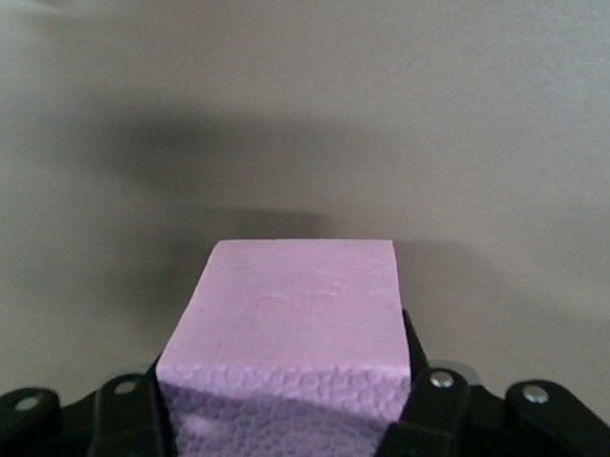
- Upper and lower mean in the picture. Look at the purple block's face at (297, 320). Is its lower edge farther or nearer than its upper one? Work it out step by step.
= Normal (right, down, forward): [-0.05, -0.91, -0.41]
Result: nearer
